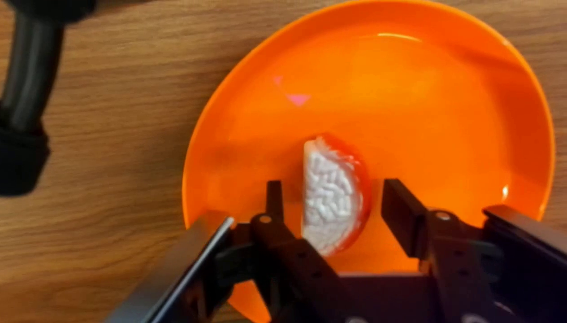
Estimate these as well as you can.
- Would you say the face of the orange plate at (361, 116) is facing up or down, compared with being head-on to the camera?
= Down
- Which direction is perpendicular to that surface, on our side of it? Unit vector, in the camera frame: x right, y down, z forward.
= (0.06, 0.33, -0.94)
